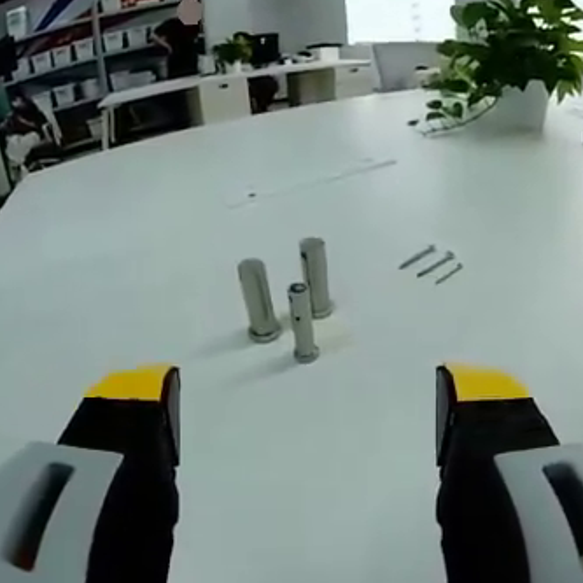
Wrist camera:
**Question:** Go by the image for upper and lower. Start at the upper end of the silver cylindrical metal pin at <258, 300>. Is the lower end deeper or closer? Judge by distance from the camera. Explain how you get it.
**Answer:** Ends: lower <268, 342>; upper <248, 258>
Axis, upper to lower (right, down, forward): (0.13, 0.79, 0.59)
Result: deeper

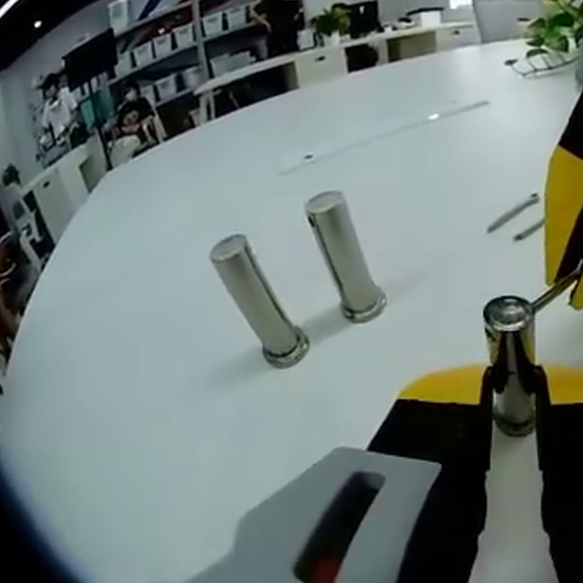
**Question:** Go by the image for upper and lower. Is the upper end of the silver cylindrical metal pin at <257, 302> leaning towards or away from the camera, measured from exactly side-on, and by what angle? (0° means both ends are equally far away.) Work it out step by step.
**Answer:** Ends: upper <224, 239>; lower <296, 363>
Axis, lower to upper (right, down, forward): (-0.38, -0.74, -0.55)
Result: 34° towards

